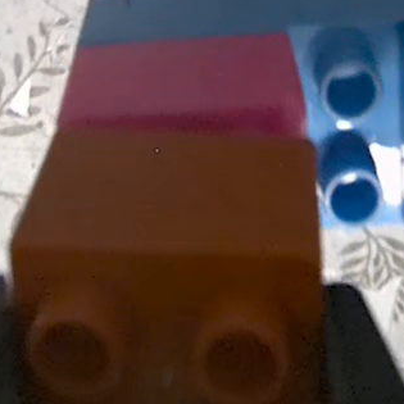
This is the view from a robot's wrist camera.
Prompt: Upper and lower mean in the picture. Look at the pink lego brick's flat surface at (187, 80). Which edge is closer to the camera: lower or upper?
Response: lower

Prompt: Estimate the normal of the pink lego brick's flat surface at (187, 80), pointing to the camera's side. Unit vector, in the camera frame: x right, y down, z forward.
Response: x=-0.06, y=-0.80, z=-0.60

